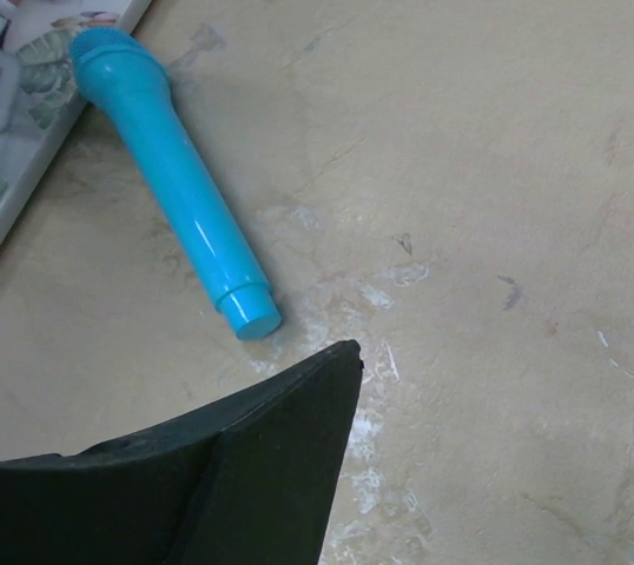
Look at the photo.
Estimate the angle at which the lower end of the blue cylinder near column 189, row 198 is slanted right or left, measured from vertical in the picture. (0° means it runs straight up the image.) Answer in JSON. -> {"direction": "right", "degrees": 29}
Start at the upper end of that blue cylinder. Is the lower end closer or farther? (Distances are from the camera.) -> closer
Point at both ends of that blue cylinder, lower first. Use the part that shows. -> column 264, row 335 and column 95, row 28
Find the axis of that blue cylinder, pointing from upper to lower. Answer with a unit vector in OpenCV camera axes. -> x=0.44, y=0.78, z=-0.44
